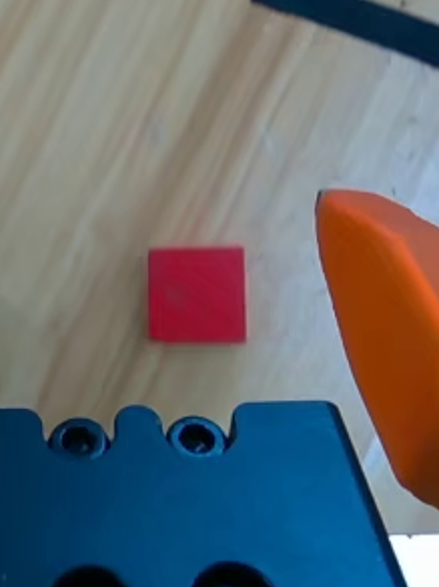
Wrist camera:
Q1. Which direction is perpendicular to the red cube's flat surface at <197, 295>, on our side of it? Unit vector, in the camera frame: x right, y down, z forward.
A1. [-0.04, -0.05, -1.00]

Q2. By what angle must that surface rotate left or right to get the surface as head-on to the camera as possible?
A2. Turn it right by 4°.

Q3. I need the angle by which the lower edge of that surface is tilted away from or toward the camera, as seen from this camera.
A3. Toward by 3°.

